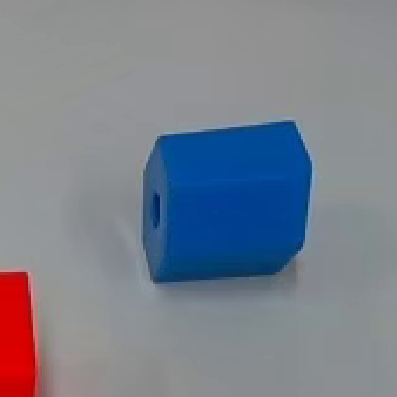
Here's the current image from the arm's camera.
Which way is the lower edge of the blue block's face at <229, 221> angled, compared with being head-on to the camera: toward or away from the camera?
Away

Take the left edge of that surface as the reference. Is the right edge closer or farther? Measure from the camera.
Farther

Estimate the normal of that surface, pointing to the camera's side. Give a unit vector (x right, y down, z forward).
[0.20, 0.45, -0.87]

